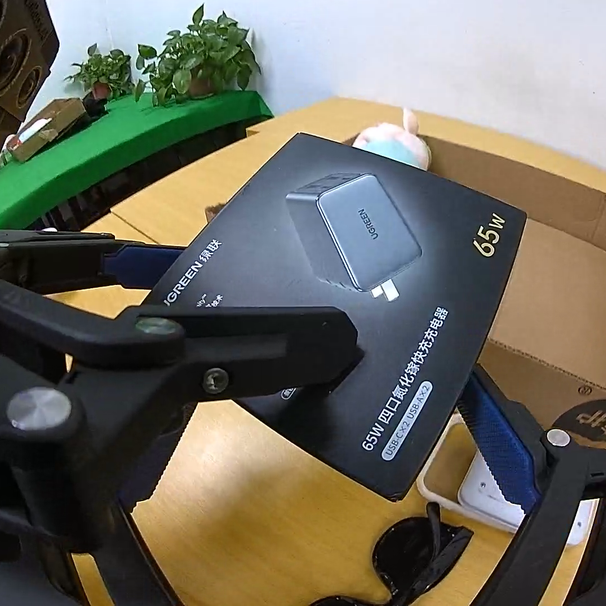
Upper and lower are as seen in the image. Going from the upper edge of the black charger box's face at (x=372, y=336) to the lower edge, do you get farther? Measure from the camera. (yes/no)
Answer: no
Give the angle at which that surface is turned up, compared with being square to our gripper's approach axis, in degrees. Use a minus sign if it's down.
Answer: 37
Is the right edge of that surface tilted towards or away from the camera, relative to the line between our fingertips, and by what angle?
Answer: 5 deg towards
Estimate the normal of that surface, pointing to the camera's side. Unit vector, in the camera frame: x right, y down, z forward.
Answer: (-0.15, -0.28, -0.95)
